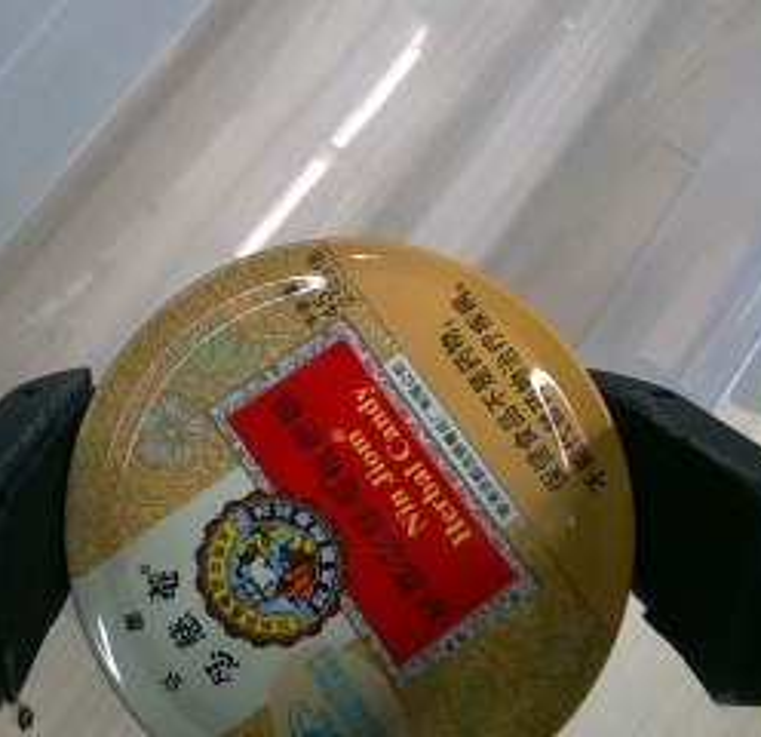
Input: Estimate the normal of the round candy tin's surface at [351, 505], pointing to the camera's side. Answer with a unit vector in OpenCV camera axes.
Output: (0.13, -0.12, -0.98)
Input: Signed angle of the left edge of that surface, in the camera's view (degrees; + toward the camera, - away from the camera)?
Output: 5
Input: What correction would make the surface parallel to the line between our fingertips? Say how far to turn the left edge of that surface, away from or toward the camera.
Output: turn it toward the camera by 1 degree
